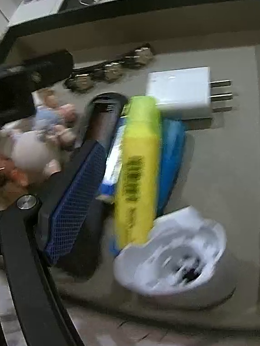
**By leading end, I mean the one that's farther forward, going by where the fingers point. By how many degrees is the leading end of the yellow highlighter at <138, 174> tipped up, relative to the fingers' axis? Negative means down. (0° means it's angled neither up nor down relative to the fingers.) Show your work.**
Ends: upper <147, 96>; lower <131, 251>
Axis, lower to upper (right, down, forward): [0.12, -0.99, 0.12]
Fingers: [0.19, -0.57, 0.80]
Result: 47

